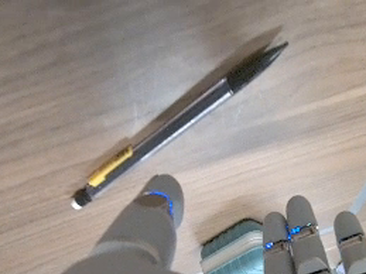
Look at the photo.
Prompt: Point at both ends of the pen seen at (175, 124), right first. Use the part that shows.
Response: (286, 43) and (69, 202)

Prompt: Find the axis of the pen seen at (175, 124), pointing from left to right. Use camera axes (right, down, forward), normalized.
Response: (0.80, -0.51, -0.30)

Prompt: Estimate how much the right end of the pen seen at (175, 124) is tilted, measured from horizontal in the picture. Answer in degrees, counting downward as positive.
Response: -36

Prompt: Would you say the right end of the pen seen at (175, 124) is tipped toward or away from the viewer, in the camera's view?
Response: toward the viewer

